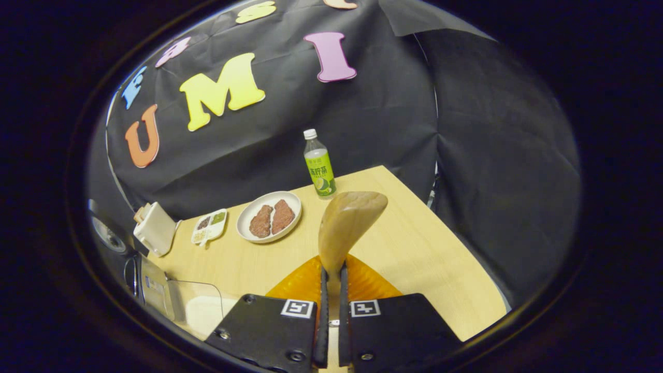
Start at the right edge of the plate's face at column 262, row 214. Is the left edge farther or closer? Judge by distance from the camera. farther
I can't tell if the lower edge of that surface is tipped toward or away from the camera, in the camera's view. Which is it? toward
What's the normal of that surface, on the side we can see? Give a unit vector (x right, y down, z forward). [-0.26, -0.78, -0.57]
